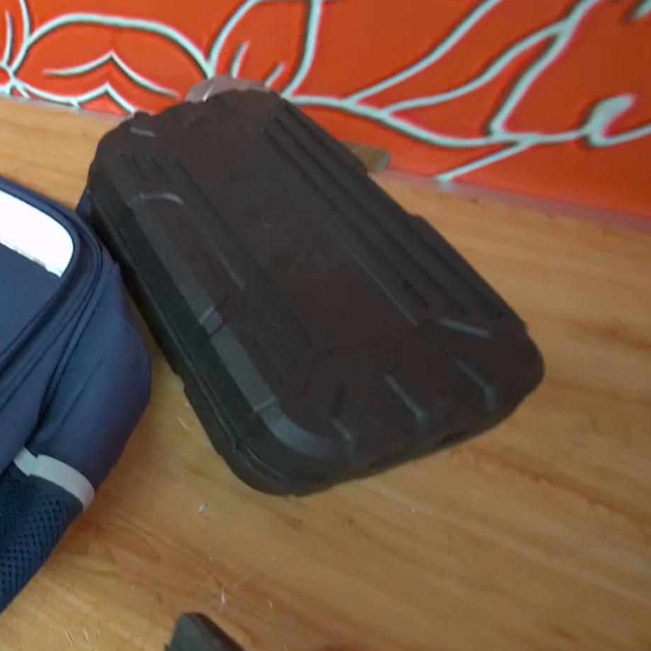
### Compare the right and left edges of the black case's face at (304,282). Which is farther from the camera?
right

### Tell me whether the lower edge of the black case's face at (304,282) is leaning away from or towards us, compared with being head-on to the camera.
towards

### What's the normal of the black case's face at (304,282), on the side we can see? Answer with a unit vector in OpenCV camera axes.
(0.37, -0.55, -0.75)

